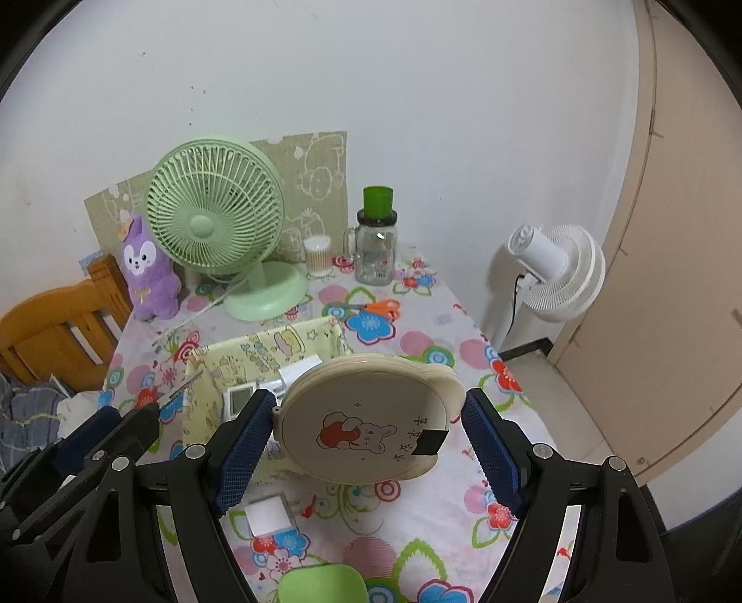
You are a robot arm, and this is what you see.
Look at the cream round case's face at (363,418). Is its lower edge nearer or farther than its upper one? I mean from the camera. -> Farther.
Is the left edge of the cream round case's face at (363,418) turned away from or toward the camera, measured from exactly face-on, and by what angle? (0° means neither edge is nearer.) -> 8 deg toward.
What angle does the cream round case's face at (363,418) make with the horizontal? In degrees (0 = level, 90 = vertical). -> 67 deg.
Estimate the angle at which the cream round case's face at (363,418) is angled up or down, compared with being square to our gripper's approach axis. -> 5 deg down.
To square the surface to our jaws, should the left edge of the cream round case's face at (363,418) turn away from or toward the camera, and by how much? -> Turn it 7 deg away from the camera.
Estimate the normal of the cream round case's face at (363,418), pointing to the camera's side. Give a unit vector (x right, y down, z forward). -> x=0.13, y=0.28, z=-0.95
